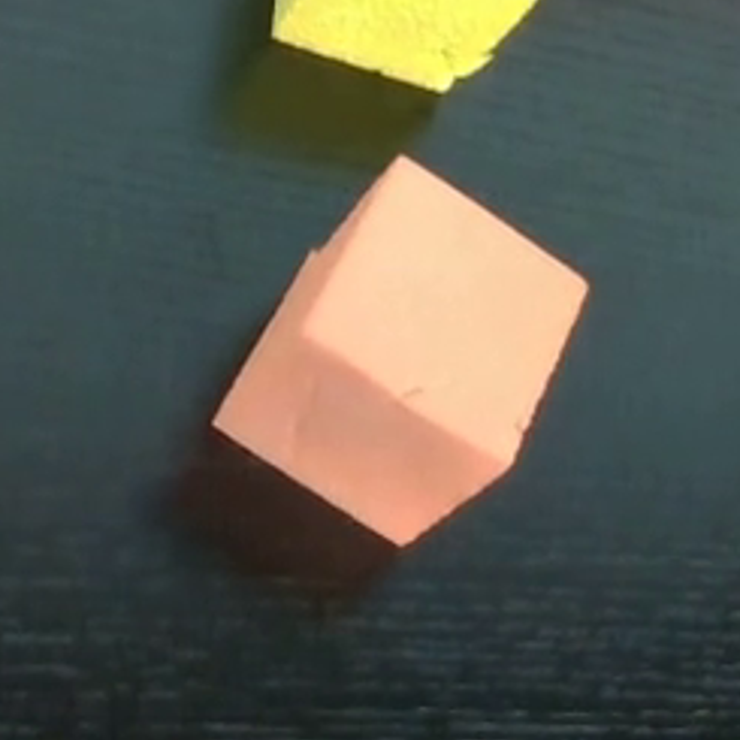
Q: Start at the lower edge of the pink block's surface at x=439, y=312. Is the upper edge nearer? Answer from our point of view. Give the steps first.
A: Normal (right, down, forward): (0.40, -0.42, -0.81)
Result: no
